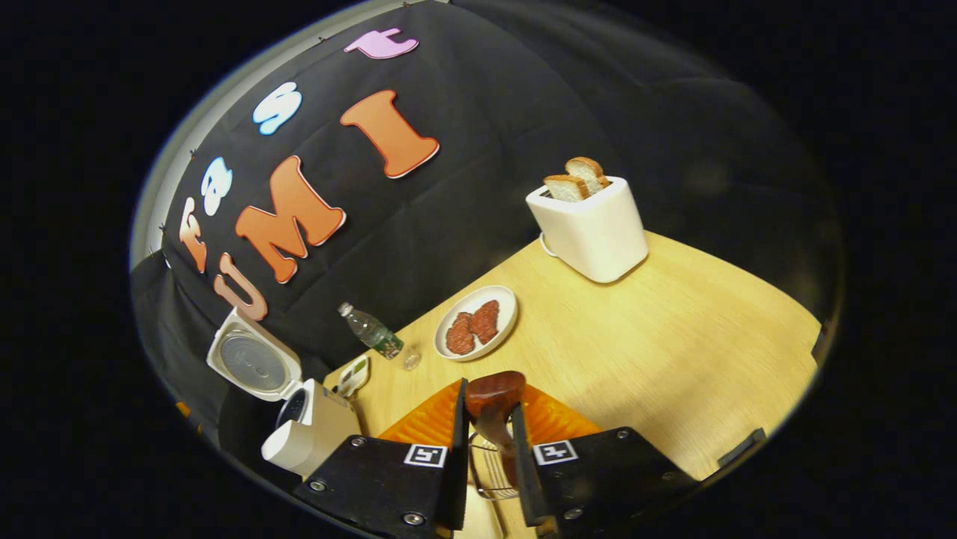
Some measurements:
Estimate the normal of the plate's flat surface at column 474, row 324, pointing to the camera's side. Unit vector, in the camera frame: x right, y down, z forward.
(-0.56, -0.71, -0.43)
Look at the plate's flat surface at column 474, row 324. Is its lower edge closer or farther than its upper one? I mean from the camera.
Closer.
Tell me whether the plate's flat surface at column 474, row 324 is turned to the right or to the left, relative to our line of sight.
To the left.
